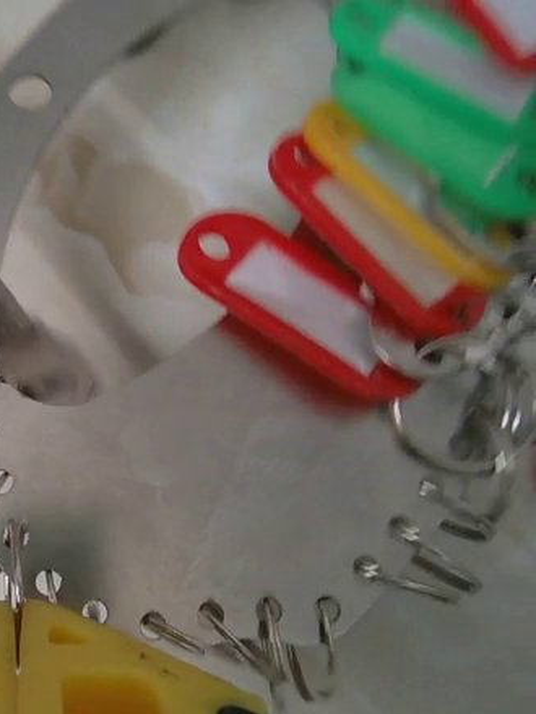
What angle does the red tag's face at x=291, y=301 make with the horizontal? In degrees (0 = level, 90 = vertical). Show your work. Normal (right, down, forward): [0.32, -0.36, -0.87]
Up: [0.10, -0.21, -0.97]
Result: 16°.
